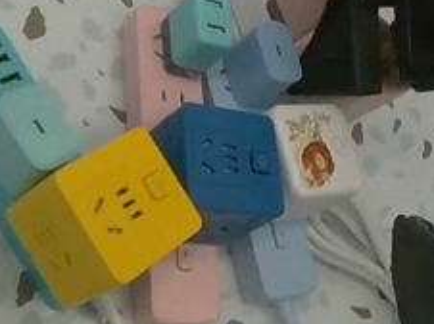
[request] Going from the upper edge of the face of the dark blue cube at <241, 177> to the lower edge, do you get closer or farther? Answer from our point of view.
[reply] closer
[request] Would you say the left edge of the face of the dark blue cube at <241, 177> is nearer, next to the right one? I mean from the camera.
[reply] yes
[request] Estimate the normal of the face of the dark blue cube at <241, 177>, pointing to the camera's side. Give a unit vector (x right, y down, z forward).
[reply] (0.50, -0.35, -0.79)
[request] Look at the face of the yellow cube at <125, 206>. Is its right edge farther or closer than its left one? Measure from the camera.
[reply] farther
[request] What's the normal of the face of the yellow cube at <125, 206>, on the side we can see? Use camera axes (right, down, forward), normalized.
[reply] (0.56, -0.33, -0.76)
